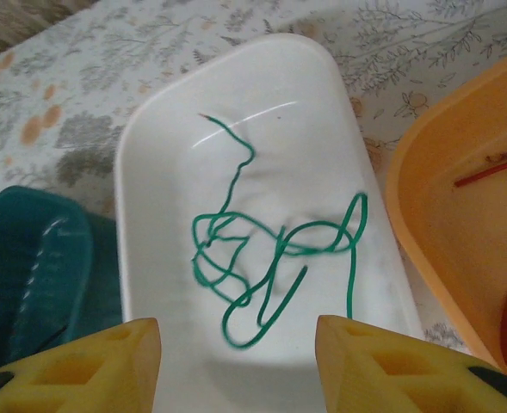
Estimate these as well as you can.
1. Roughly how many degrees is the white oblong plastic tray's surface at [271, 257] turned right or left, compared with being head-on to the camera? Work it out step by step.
Normal (right, down, forward): x=-0.41, y=-0.19, z=-0.89
Result: 21 degrees left
